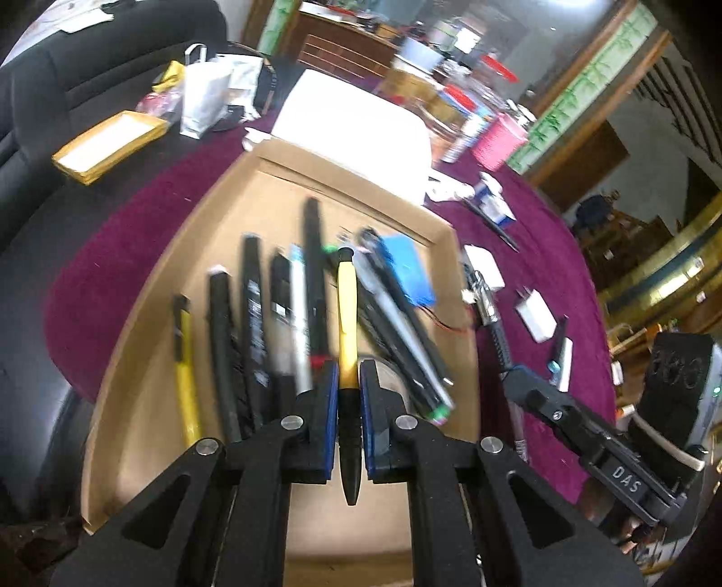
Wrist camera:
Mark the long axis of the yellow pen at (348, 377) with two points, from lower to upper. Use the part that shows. (351, 505) and (345, 247)
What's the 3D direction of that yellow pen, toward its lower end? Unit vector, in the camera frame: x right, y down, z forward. x=0.04, y=0.86, z=-0.51
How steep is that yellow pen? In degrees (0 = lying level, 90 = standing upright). 0 deg
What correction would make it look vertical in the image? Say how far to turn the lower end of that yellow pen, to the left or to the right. turn it 1 deg left
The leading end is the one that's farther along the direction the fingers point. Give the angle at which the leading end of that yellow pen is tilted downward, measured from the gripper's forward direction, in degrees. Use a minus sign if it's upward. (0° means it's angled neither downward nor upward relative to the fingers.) -45
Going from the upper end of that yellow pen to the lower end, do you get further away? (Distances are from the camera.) no
